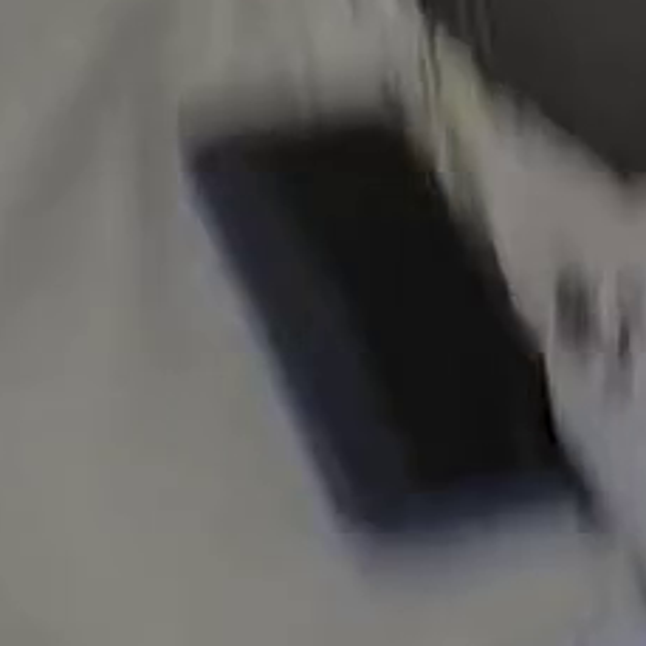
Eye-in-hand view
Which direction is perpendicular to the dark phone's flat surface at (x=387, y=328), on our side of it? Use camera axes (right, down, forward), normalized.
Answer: (0.22, -0.66, -0.72)
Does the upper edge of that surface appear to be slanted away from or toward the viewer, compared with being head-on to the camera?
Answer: Away from the viewer
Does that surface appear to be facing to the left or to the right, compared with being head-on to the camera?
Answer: To the right
